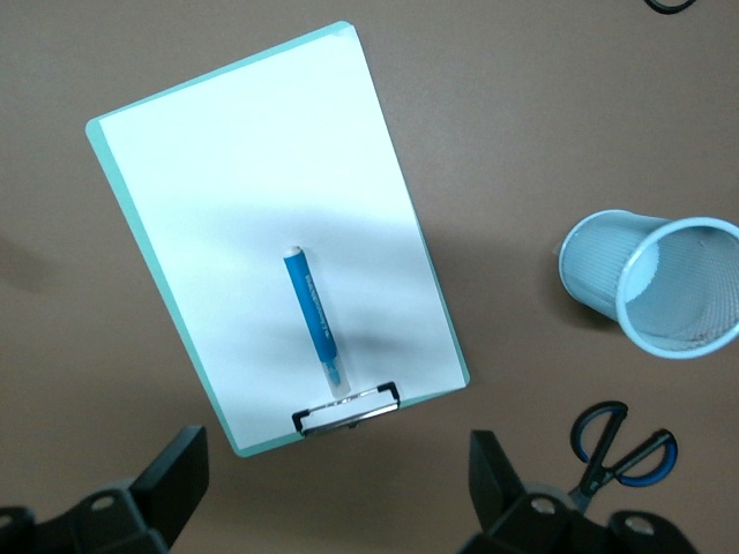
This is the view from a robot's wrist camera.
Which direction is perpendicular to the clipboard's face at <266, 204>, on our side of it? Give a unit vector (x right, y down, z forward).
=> (-0.02, 0.20, -0.98)
